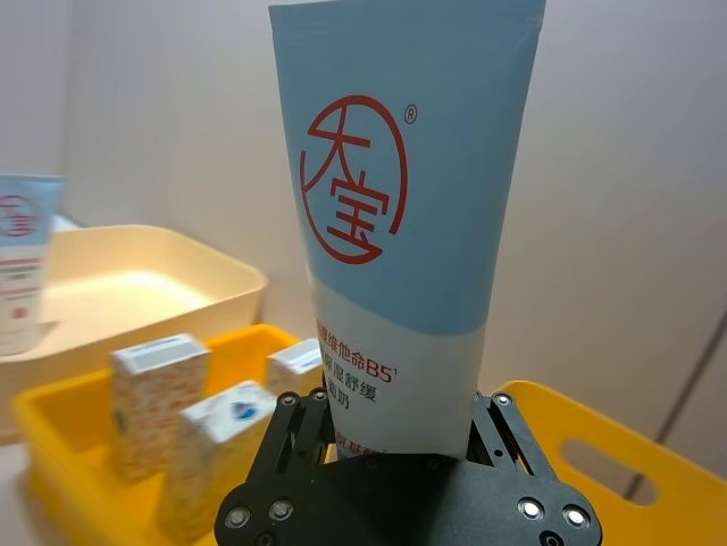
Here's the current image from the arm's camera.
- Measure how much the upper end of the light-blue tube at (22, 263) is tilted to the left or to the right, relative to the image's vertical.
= 5° right
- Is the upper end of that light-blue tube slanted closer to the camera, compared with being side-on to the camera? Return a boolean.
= True
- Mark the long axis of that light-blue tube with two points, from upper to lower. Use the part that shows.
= (29, 173) and (14, 354)
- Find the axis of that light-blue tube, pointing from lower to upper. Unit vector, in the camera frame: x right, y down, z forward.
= [0.20, -0.97, -0.15]
